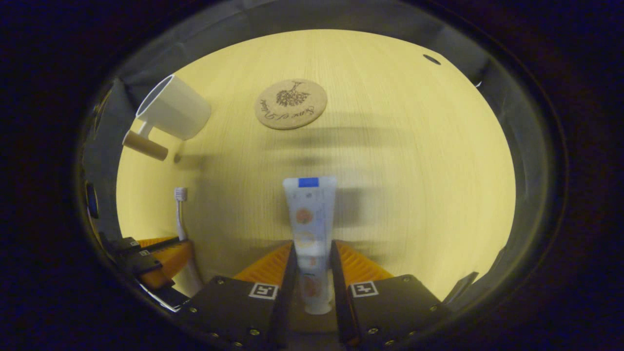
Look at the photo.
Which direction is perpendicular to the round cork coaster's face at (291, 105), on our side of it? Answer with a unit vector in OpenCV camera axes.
(-0.07, -0.19, -0.98)
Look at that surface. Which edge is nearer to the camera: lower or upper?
Lower.
